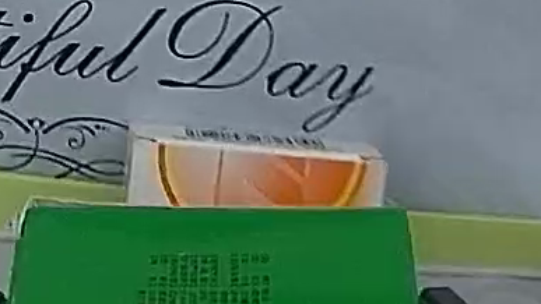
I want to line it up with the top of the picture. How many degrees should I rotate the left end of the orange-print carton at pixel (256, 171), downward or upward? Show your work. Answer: Ends: left (127, 163); right (384, 179)
Result: turn it 4° downward
